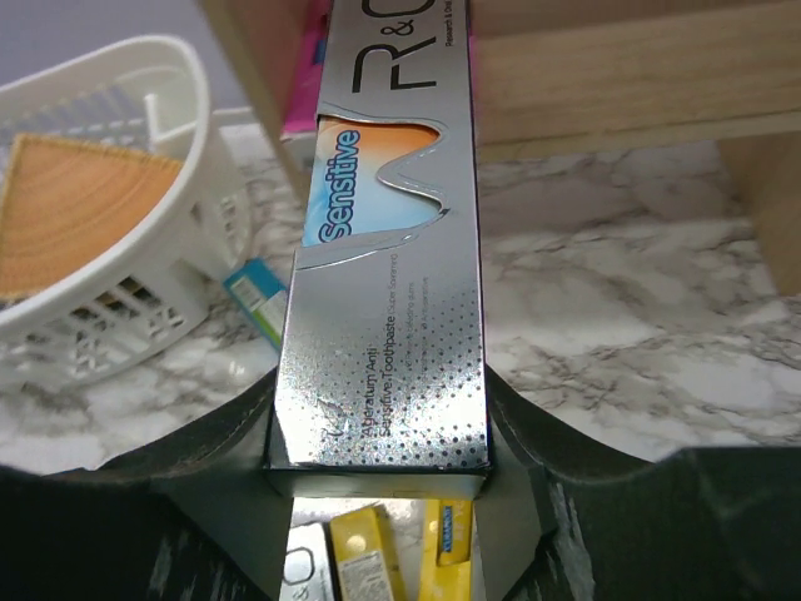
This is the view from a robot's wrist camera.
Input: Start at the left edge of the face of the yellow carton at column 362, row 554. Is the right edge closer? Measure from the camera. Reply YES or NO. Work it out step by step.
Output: Normal (right, down, forward): [-0.20, -0.51, -0.84]
Result: YES
